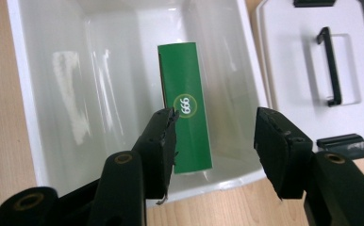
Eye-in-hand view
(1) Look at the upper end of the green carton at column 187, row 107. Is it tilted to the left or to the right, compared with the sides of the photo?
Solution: Left.
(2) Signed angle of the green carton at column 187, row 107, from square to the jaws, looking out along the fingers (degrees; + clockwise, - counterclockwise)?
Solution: -12
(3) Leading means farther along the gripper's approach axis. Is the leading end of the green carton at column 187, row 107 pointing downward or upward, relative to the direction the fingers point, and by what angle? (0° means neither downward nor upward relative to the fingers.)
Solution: 67 degrees up.
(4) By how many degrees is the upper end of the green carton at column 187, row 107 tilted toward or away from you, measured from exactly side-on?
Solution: 8 degrees away.
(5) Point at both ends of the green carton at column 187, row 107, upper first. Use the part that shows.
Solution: column 176, row 43 and column 199, row 170
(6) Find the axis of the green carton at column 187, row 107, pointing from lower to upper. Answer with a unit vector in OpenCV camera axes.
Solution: x=-0.17, y=-0.98, z=0.10
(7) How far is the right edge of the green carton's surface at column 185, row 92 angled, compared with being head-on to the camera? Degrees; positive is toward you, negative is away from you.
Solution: -3
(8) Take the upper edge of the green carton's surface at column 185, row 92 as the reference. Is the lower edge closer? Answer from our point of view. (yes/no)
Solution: Yes.
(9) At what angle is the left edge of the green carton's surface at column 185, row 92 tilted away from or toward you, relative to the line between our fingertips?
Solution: 7 degrees toward.
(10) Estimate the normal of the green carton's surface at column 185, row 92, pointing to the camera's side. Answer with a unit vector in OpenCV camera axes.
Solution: x=0.04, y=-0.12, z=-0.99
